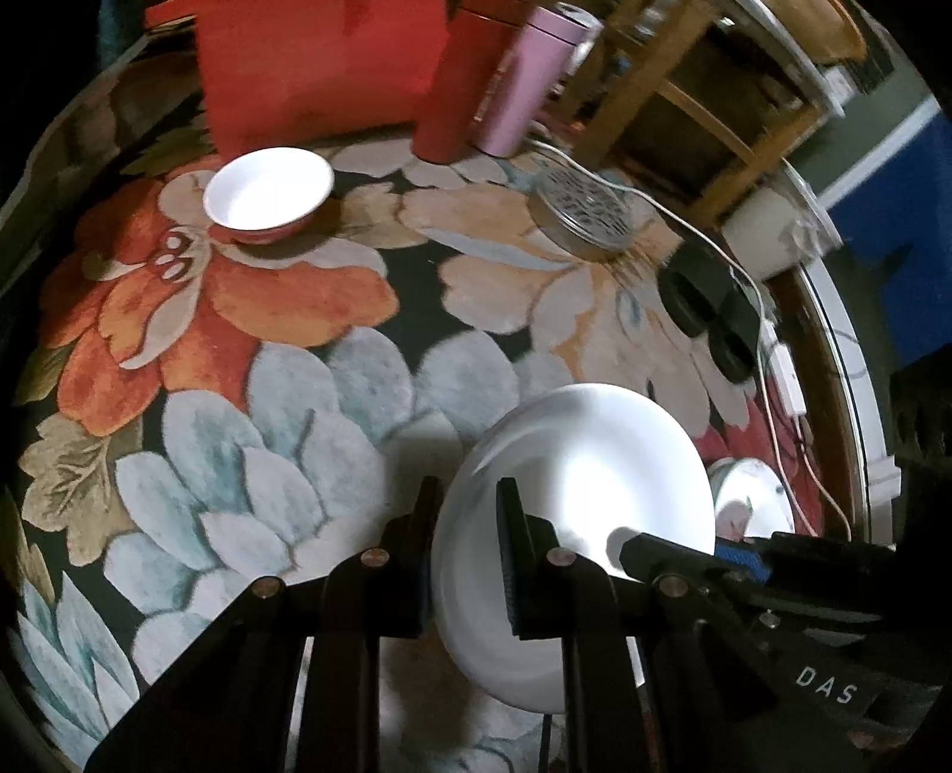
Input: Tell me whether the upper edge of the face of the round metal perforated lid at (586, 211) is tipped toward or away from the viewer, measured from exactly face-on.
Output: away
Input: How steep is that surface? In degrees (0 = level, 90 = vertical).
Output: 1 deg
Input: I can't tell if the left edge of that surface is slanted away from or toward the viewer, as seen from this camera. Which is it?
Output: toward
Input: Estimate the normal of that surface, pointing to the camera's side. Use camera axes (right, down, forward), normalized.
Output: [0.34, -0.37, -0.86]
